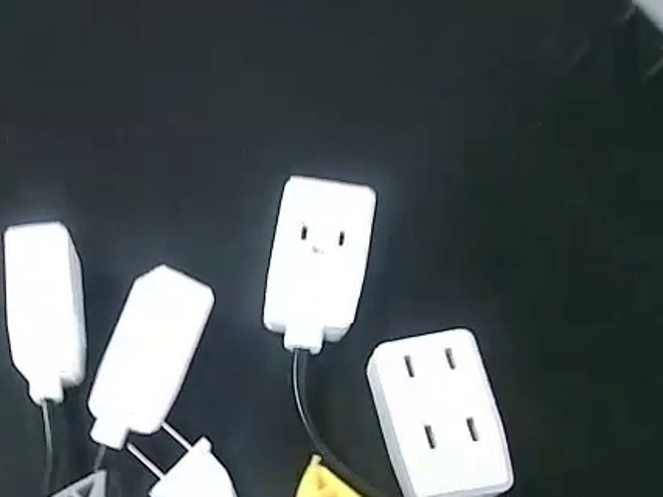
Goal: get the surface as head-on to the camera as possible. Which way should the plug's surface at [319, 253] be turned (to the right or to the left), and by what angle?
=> turn it left by 9°
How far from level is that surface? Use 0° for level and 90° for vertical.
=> 7°
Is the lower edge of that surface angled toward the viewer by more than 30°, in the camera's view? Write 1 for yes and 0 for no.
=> 0
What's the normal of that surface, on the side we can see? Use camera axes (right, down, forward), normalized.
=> (0.17, -0.29, -0.94)
